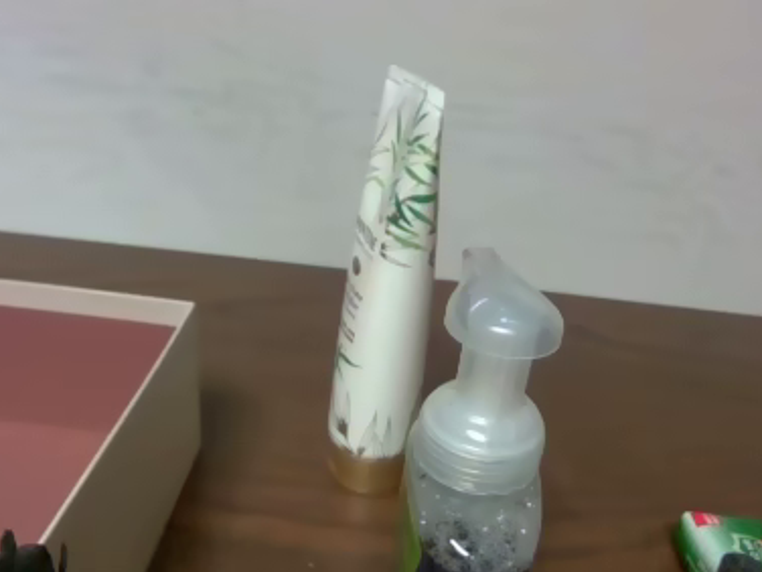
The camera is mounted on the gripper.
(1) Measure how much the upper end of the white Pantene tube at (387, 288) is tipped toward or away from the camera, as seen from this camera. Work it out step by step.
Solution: Ends: upper (414, 70); lower (362, 492)
Axis, lower to upper (right, down, forward): x=0.11, y=-0.93, z=-0.35
Result: Toward by 23 deg.
